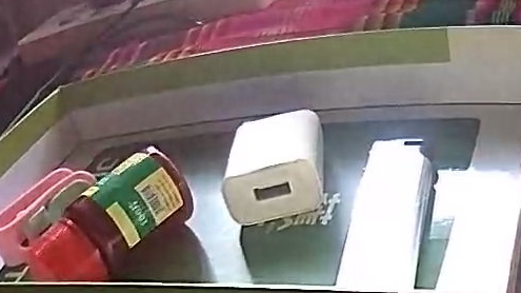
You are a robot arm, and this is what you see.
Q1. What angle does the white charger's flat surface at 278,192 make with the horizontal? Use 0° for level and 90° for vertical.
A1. 85°

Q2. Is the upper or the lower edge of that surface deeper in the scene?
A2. lower

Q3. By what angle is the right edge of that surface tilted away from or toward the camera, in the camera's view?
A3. 4° toward

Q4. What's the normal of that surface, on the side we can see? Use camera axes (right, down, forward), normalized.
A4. [-0.10, 0.41, -0.91]

